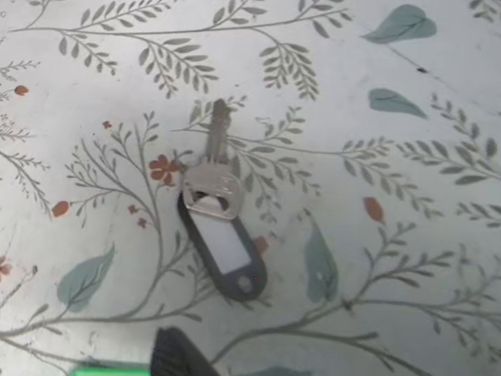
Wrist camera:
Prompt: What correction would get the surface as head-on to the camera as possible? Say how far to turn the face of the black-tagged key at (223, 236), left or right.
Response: Turn it 16 deg left.

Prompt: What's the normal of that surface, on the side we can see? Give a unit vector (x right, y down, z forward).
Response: [0.32, -0.16, -0.93]

